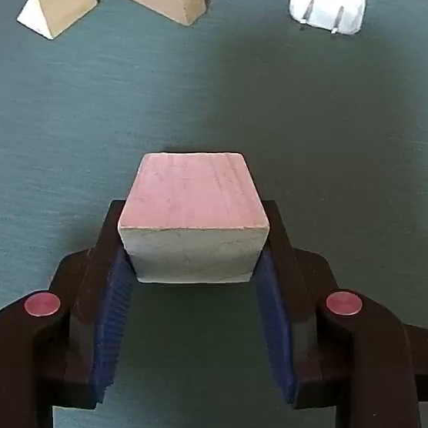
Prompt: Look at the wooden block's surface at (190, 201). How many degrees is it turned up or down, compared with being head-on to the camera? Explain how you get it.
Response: Normal (right, down, forward): [0.01, -0.85, -0.52]
Result: up by 60 deg

